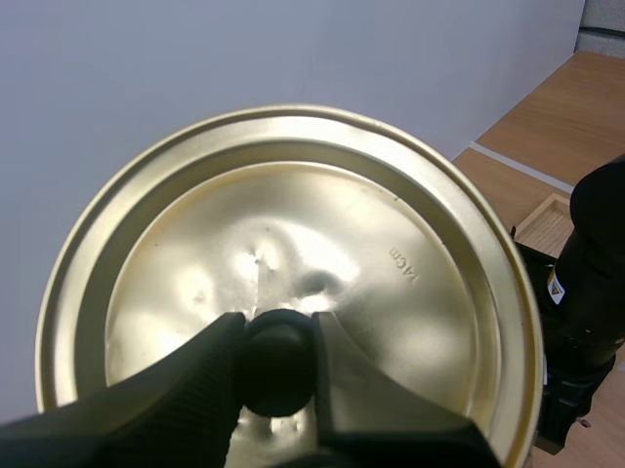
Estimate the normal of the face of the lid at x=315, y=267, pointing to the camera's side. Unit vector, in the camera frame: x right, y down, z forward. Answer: [-0.09, -0.05, -1.00]
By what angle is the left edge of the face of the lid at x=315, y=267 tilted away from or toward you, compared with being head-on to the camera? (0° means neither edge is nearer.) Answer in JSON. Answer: {"direction": "away", "degrees": 4}
